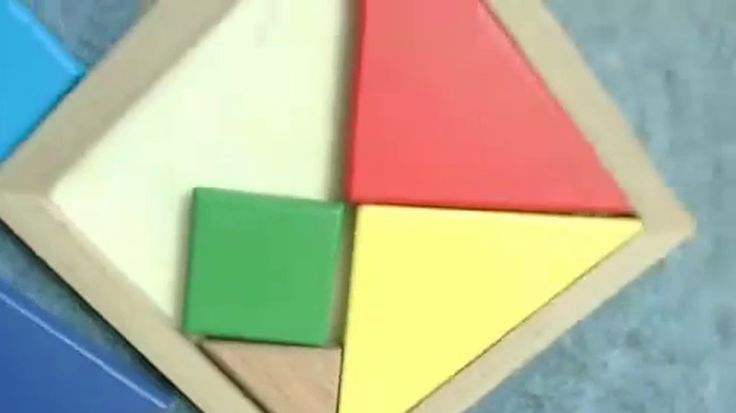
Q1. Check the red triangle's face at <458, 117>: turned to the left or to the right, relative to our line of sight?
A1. Right

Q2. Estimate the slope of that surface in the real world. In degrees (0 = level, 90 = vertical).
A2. 1 deg

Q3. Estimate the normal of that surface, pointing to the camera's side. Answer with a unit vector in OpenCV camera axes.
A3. x=0.17, y=0.09, z=-0.98

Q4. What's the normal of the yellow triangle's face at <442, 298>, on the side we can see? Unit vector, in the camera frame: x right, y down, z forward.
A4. x=0.17, y=0.11, z=-0.98

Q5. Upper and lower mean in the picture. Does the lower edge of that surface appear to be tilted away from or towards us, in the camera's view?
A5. Away

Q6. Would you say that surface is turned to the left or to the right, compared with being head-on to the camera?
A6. Right

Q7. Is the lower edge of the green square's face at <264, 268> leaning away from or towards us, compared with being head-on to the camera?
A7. Away

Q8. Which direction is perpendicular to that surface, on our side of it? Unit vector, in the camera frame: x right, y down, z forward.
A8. x=0.15, y=0.10, z=-0.98

